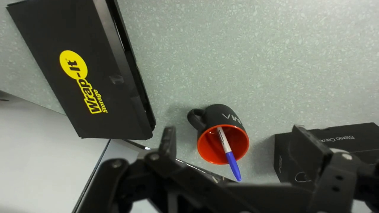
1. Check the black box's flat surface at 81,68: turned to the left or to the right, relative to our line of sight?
Left
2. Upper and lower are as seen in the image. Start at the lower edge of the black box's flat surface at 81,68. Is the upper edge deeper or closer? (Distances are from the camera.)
Closer
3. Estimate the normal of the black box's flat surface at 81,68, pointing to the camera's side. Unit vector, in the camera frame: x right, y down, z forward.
(-0.24, 0.56, -0.79)
